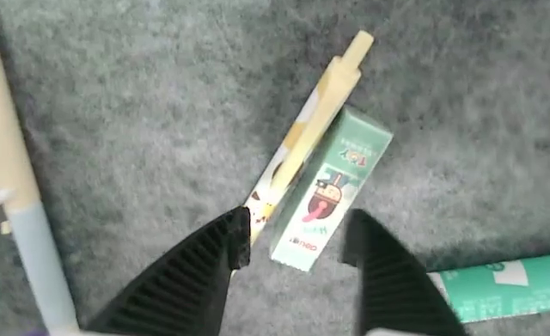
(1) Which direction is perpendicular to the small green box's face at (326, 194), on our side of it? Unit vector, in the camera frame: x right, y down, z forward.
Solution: (-0.08, 0.36, -0.93)
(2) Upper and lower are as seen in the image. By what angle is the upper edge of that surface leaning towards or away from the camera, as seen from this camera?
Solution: towards the camera by 25°
